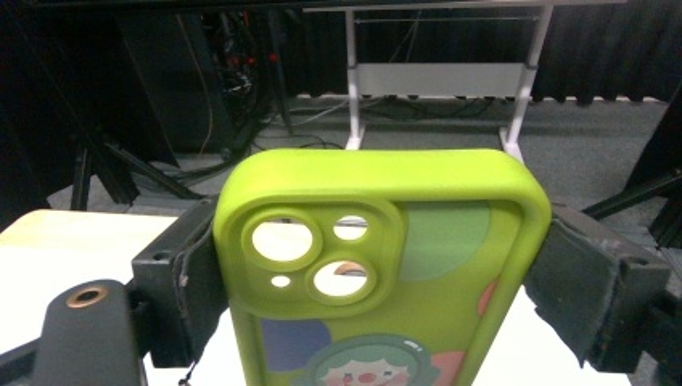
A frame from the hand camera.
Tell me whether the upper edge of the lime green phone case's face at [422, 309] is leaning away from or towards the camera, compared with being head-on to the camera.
towards
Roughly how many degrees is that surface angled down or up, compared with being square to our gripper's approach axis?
12° down
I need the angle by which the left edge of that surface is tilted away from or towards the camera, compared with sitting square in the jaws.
4° towards
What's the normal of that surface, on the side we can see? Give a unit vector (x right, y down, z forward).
x=0.07, y=0.50, z=-0.86
